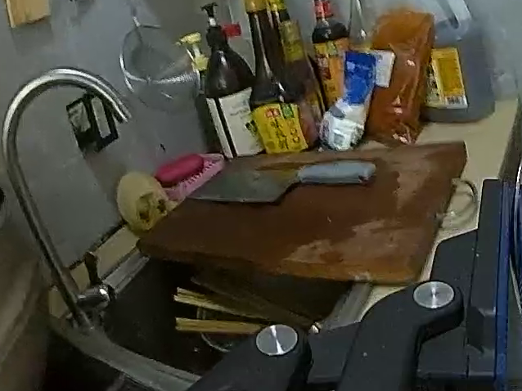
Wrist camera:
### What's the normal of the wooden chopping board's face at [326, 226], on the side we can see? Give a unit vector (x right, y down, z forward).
[-0.33, -0.86, -0.40]

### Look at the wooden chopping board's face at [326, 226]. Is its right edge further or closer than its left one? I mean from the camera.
Closer

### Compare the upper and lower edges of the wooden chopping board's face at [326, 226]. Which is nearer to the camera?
Lower

